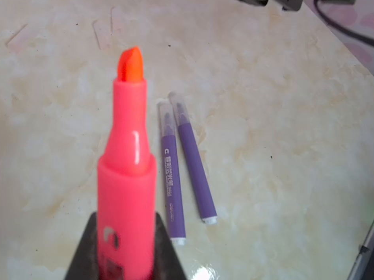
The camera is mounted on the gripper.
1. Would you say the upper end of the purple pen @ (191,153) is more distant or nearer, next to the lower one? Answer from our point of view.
More distant.
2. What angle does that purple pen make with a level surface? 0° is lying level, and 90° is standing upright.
0 degrees.
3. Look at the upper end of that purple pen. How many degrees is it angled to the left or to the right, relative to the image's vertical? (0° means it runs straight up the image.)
To the left by 15 degrees.
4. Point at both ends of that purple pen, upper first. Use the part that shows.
(175,91) and (210,224)
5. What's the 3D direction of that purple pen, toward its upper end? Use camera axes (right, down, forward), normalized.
[-0.25, -0.94, 0.23]
